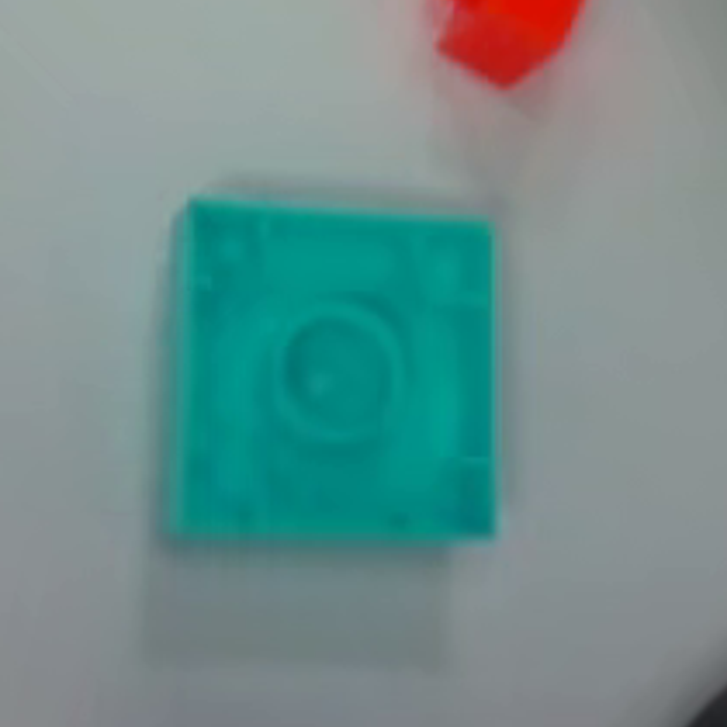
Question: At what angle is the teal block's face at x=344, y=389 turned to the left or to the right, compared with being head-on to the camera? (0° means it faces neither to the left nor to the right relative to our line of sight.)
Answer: 15 degrees right

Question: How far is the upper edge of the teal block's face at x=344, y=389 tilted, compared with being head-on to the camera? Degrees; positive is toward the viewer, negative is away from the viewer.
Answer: -4

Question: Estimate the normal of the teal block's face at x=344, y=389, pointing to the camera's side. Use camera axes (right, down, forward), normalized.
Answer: (0.27, -0.09, -0.96)

